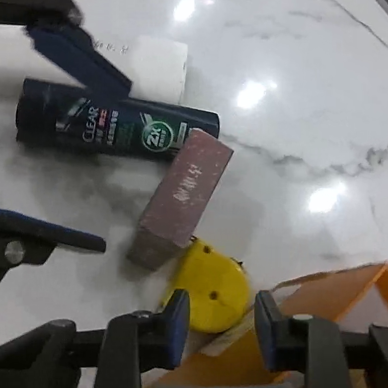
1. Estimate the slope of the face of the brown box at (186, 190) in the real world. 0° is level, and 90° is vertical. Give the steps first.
Normal (right, down, forward): x=0.26, y=-0.29, z=-0.92
Up: x=0.26, y=-0.30, z=-0.92
Result: 0 degrees
